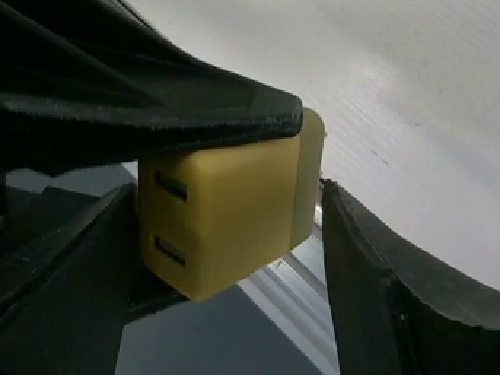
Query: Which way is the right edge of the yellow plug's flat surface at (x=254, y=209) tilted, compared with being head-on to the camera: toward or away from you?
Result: Away
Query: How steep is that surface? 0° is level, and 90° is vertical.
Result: 78 degrees
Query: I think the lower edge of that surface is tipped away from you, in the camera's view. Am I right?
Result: Yep
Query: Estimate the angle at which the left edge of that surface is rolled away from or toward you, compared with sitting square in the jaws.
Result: Toward by 42 degrees
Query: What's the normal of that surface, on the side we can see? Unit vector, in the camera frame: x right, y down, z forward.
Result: [0.67, 0.39, -0.63]
